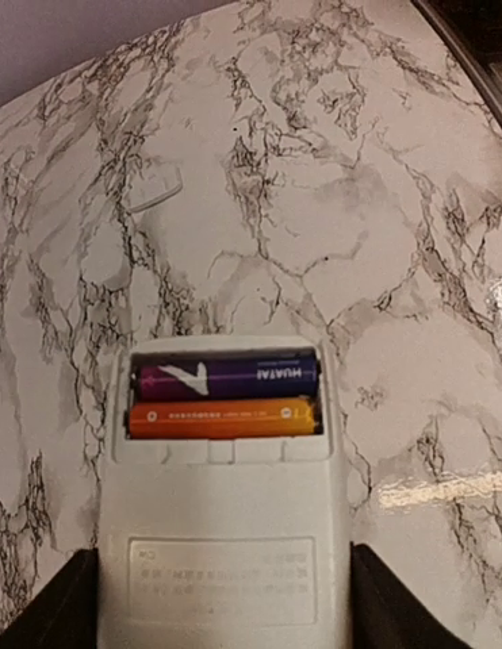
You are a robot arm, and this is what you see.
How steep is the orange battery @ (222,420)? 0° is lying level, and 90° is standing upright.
15°
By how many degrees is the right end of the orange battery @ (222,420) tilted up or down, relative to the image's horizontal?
2° up
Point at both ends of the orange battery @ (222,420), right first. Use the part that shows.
(315,416) and (128,421)
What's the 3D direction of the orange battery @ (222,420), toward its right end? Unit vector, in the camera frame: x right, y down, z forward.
(1.00, -0.05, -0.02)
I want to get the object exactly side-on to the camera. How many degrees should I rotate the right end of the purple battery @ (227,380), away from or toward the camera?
turn it 3° away from the camera
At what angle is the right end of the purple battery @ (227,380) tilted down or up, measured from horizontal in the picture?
2° up
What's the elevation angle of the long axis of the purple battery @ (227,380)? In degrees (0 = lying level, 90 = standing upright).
17°
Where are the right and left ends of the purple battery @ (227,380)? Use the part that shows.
(317,377) and (137,382)
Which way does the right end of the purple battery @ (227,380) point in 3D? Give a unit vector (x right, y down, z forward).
(1.00, -0.04, 0.00)
